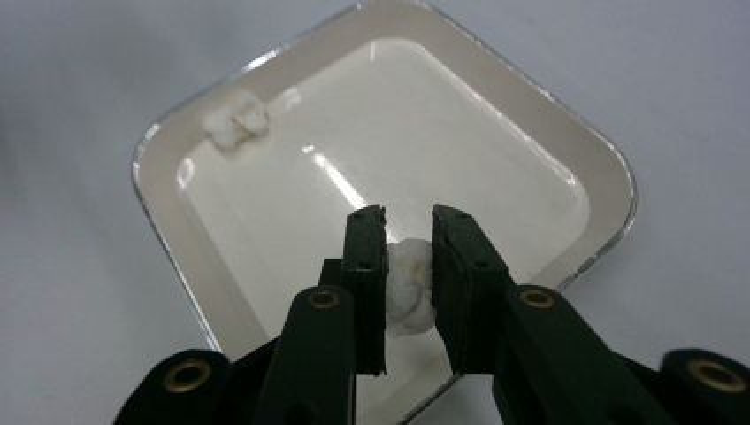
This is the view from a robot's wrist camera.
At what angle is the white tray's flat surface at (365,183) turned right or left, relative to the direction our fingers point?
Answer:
8 degrees left
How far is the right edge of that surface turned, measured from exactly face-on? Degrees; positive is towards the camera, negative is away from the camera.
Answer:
8
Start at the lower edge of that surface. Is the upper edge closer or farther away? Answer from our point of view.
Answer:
Farther away
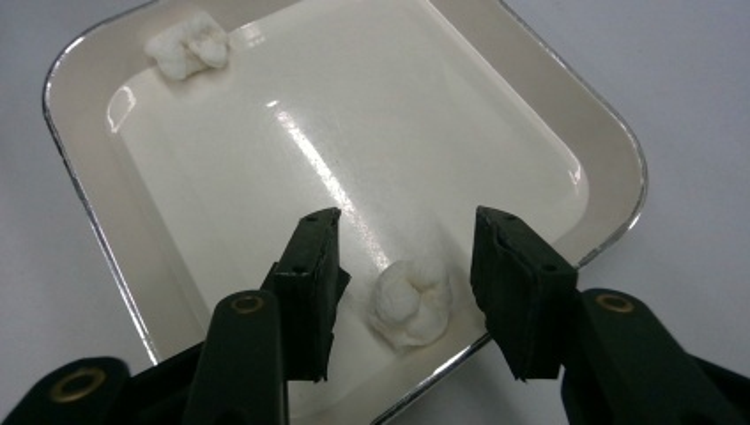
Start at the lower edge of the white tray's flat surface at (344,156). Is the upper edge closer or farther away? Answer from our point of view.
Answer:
Farther away
